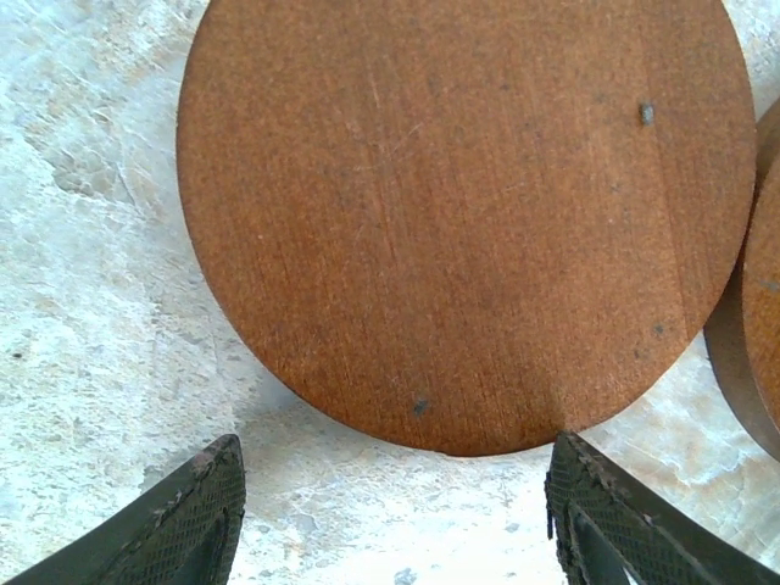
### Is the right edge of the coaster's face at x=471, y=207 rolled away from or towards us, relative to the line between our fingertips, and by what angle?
Away by 7 degrees.

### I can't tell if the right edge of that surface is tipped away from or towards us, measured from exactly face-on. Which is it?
Away.

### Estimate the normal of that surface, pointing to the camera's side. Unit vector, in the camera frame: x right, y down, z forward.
(0.12, 0.10, -0.99)

